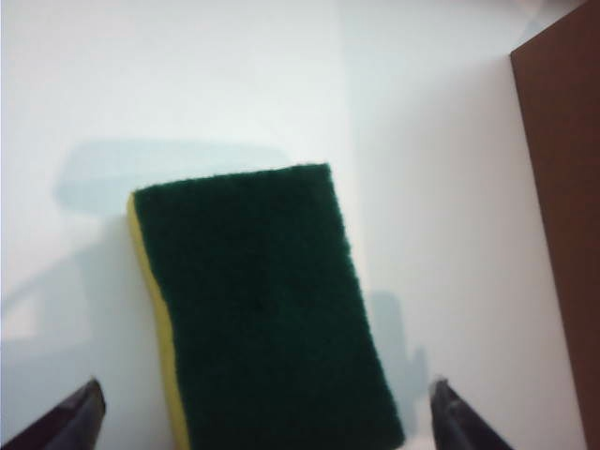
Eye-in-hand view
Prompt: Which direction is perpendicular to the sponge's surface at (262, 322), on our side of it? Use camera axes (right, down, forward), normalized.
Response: (0.43, -0.19, -0.88)

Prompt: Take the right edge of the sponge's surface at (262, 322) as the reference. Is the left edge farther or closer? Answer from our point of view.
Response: closer

